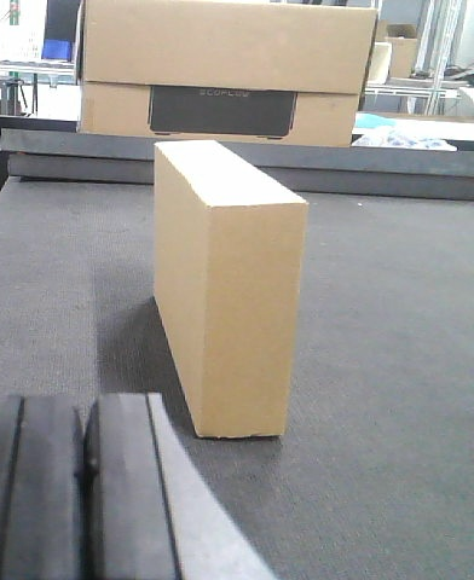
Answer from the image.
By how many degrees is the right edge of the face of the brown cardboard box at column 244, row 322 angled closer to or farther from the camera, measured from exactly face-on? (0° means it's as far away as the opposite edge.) 18 deg farther
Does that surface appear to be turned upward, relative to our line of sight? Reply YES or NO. NO
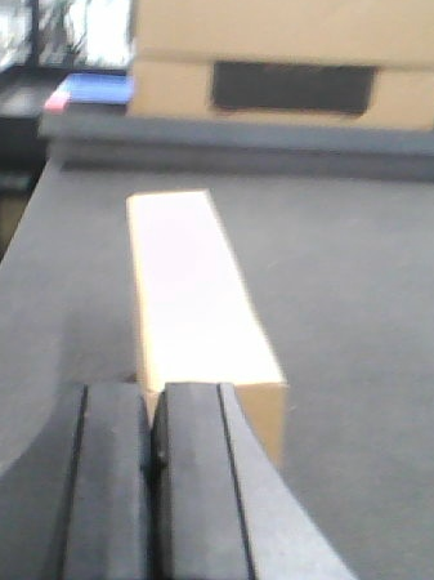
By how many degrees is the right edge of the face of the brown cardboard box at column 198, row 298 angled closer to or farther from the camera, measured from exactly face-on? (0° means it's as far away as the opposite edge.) 7 deg farther
